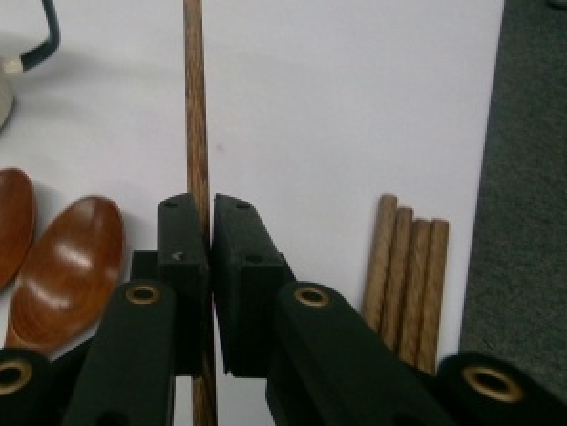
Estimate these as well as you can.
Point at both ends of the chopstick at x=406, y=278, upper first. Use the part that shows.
x=407, y=193 and x=405, y=369
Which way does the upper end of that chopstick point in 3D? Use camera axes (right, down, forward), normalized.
[0.15, -0.84, 0.52]
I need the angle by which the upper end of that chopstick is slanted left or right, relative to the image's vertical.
1 deg right
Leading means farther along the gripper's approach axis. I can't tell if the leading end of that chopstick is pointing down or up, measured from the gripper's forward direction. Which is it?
up
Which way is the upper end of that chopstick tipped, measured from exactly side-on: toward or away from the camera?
away from the camera
